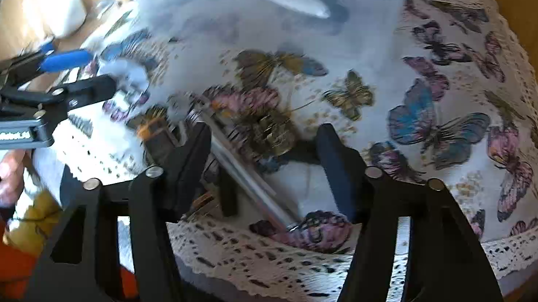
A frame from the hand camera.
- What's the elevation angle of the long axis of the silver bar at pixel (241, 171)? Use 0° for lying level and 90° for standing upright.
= 1 deg
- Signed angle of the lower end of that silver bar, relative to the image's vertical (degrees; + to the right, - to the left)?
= 38
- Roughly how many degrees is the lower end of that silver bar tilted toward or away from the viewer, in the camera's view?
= 23 deg toward the viewer
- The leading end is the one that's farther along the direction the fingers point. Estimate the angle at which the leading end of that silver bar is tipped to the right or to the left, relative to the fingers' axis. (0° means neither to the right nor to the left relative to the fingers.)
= 41 deg to the left
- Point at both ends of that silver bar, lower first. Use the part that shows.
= (292, 230) and (196, 107)
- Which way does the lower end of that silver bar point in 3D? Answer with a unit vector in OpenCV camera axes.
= x=0.62, y=0.71, z=-0.34
